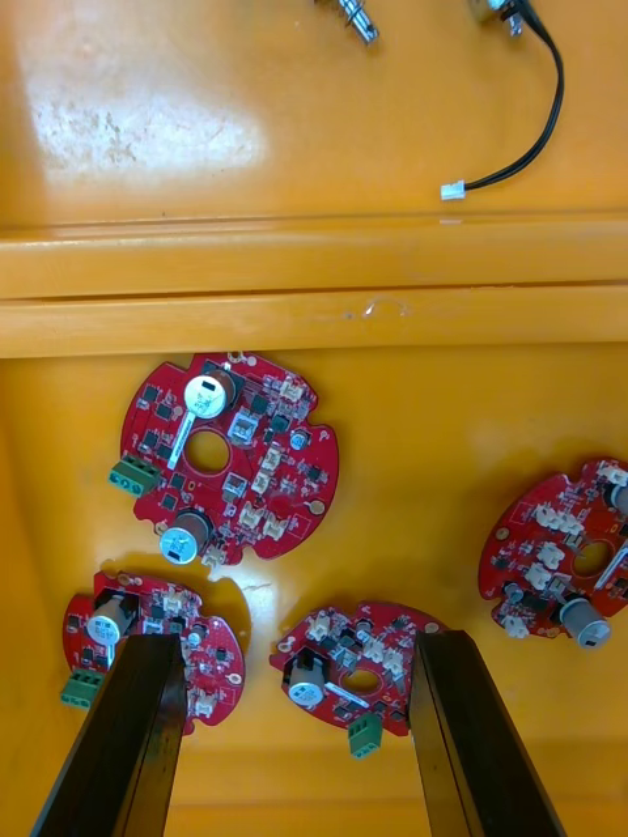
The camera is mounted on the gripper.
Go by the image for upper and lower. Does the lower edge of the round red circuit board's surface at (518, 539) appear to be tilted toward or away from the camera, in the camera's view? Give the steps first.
Normal (right, down, forward): x=0.17, y=0.38, z=-0.91
Result: Away from the camera
